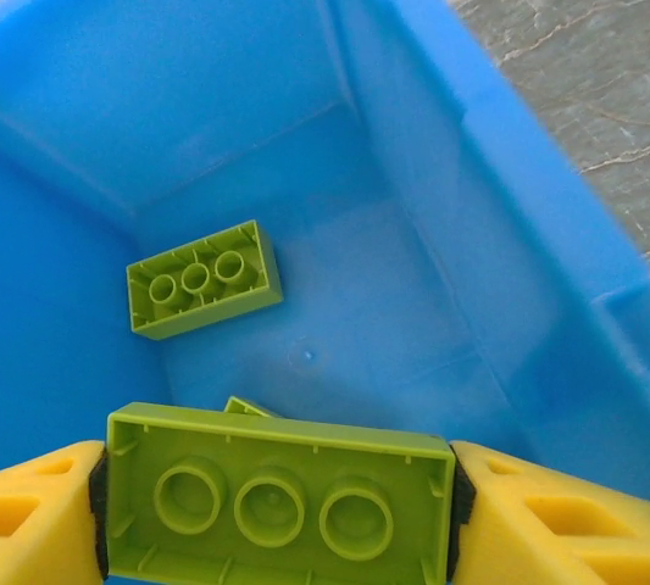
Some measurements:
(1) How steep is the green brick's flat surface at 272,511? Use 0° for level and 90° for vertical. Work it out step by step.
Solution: Normal (right, down, forward): [-0.04, 0.03, -1.00]
Up: [-0.21, -0.31, -0.93]
Result: 23 degrees
